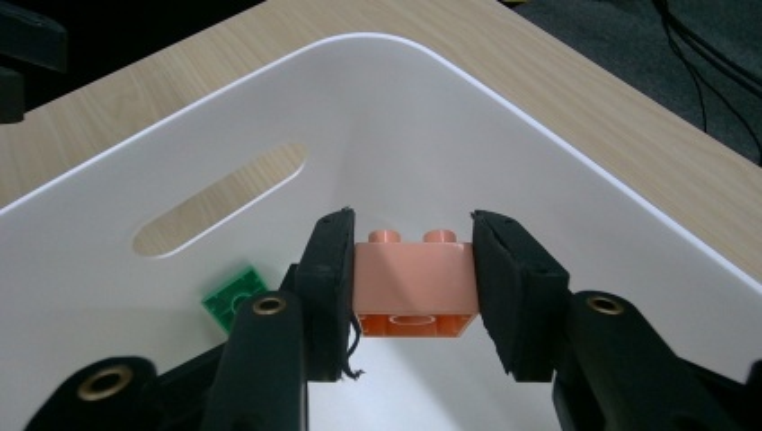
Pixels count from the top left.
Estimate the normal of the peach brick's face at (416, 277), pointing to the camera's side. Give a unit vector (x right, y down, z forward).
[0.03, -0.35, -0.94]
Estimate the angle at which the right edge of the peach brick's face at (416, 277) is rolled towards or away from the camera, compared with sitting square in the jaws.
Away by 1°
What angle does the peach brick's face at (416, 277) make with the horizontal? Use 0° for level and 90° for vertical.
9°
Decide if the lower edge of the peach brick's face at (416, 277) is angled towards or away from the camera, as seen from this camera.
Towards
